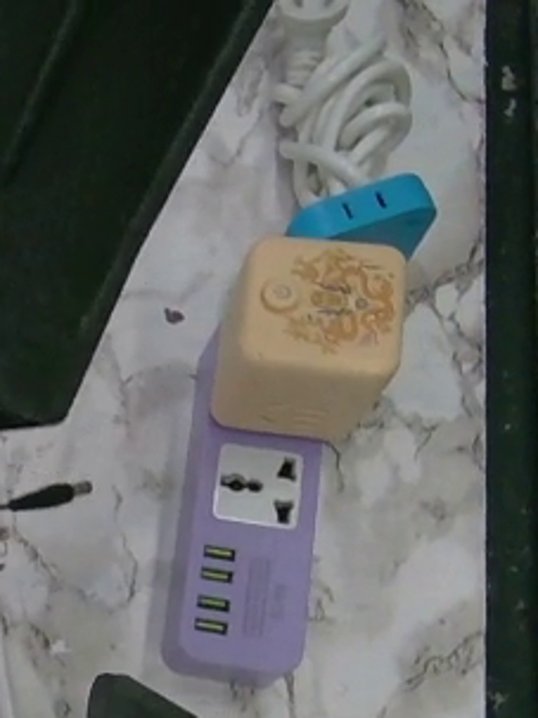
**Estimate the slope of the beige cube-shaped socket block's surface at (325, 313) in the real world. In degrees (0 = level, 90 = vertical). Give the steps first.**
Normal (right, down, forward): (0.19, -0.47, -0.86)
Up: (0.26, -0.46, -0.85)
Result: 4 deg

